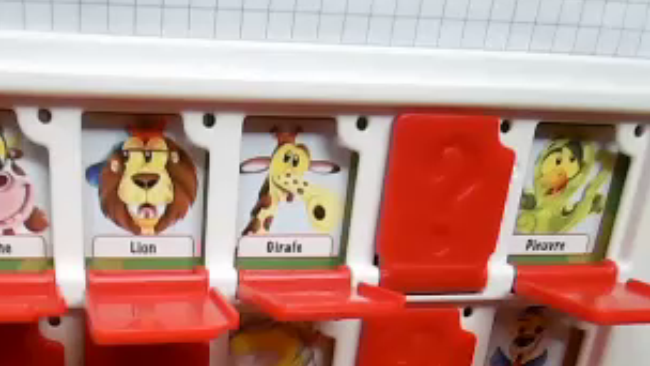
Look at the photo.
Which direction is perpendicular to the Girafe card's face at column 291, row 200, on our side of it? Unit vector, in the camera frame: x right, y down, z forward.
[0.34, 0.11, -0.93]
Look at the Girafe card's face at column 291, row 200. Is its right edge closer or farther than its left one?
farther
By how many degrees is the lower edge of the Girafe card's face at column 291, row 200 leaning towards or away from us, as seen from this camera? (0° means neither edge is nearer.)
7° away from us
